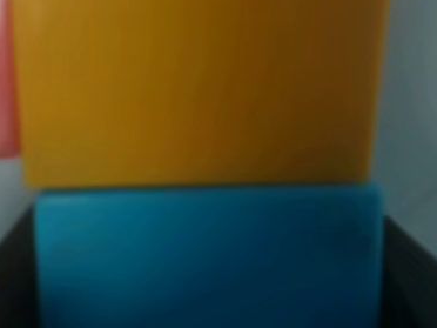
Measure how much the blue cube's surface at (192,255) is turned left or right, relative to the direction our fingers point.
left by 1°

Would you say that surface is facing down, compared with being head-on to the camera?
yes

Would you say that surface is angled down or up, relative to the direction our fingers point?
up

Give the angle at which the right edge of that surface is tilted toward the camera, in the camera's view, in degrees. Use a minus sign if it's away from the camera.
-2

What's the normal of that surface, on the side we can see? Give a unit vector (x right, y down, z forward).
[0.07, 0.33, -0.94]

